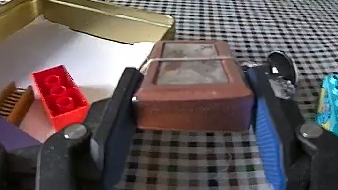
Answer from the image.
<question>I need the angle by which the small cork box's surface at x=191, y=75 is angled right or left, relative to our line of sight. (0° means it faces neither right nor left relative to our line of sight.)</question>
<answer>left by 2°</answer>
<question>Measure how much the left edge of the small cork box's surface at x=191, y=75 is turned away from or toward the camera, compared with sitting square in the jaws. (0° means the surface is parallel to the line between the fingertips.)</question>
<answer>away by 2°</answer>
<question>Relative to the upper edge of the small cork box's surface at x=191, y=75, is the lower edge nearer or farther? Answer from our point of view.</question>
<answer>nearer</answer>
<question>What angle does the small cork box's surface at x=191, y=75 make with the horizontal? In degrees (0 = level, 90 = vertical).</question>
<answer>10°</answer>
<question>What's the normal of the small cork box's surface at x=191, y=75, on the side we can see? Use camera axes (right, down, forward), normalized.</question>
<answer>(-0.05, -0.85, -0.52)</answer>
